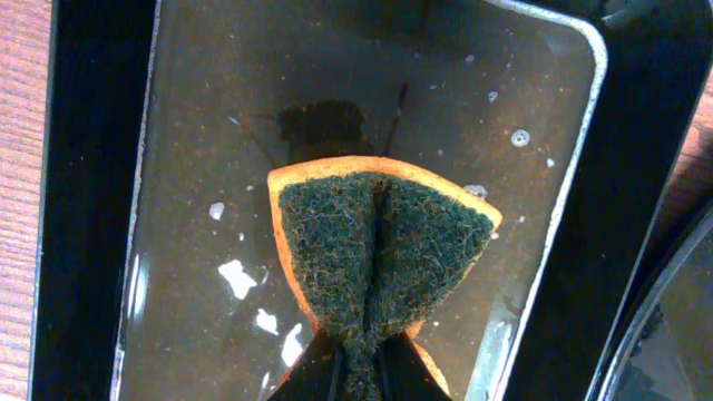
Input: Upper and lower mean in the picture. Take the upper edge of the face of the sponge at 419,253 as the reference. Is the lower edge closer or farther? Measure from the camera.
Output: closer
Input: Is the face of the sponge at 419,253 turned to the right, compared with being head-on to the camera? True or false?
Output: true
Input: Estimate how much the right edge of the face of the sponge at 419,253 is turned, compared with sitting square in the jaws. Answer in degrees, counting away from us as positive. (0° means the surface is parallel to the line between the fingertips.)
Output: 5
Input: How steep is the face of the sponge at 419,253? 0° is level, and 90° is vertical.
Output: 29 degrees
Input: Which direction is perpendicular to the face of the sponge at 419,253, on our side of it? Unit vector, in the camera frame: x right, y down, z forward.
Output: (0.07, -0.31, -0.95)
